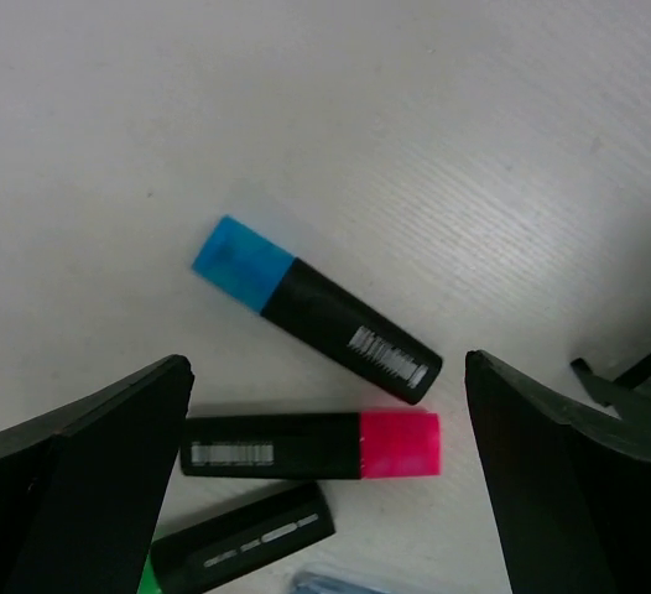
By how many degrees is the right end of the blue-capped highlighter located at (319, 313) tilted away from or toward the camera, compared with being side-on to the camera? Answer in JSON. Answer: {"direction": "away", "degrees": 1}
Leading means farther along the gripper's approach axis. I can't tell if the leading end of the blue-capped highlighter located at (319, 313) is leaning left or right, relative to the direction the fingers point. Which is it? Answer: left
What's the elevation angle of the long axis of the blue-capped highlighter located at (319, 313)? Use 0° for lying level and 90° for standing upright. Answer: 2°
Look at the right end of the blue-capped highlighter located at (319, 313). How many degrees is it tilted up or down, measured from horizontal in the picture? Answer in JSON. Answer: {"direction": "down", "degrees": 33}
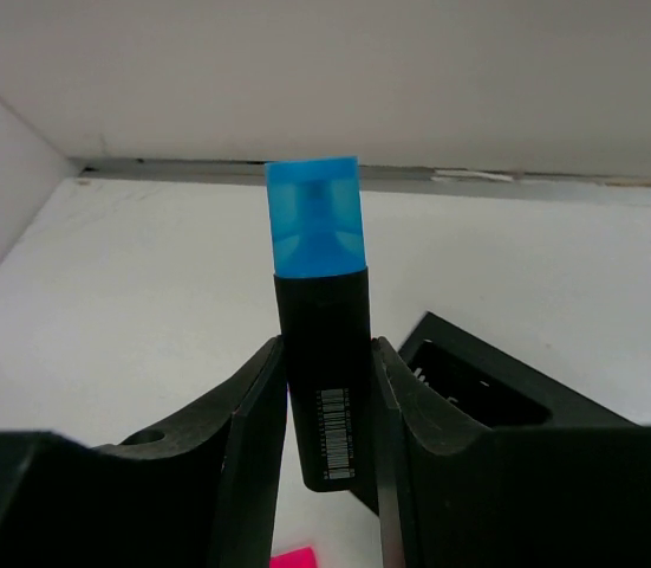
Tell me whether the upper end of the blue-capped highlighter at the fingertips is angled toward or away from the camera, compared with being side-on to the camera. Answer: toward
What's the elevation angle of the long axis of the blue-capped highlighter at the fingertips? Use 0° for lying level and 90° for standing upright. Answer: 45°
